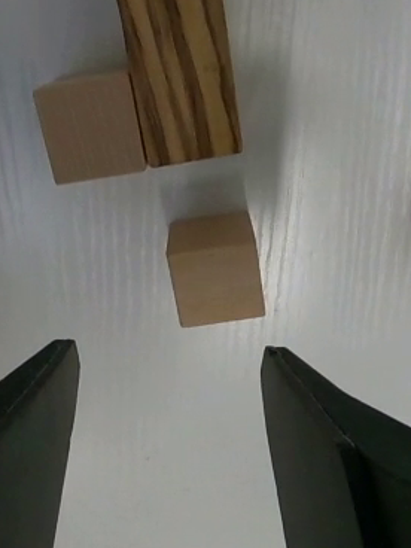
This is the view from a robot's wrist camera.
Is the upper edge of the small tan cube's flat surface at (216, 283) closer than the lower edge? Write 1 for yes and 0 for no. 1
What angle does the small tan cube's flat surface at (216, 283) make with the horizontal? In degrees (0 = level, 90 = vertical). 3 degrees
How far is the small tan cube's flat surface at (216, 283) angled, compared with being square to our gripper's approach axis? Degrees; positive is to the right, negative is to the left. -3
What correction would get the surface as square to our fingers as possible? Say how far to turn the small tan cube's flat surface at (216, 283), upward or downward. Turn it down by 27 degrees
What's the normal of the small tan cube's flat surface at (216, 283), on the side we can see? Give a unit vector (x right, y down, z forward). [0.01, 0.36, -0.93]
